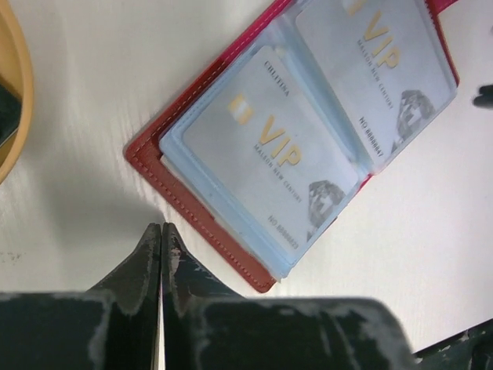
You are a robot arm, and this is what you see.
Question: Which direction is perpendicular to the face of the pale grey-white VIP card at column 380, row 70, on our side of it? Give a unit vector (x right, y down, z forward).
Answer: x=0.45, y=0.19, z=-0.87

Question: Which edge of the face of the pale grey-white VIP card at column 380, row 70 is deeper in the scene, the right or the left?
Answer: Right

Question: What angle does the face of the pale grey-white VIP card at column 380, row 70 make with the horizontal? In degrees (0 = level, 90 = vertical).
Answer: 4°

